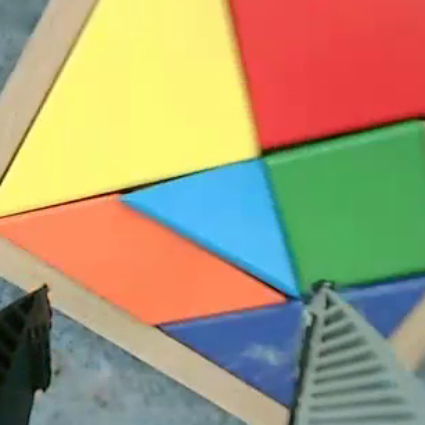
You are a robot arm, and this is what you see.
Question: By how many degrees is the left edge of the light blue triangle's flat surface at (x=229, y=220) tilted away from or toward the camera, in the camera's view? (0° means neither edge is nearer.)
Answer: 6° toward

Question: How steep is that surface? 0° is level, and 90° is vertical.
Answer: 2°

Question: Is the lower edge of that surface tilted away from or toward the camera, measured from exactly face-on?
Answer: Away

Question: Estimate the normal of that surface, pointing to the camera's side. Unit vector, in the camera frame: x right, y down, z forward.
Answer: [0.07, 0.27, -0.96]

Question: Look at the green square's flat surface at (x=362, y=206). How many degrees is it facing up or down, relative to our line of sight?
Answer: 16° down

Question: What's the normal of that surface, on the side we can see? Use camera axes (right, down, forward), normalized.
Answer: [0.06, 0.28, -0.96]

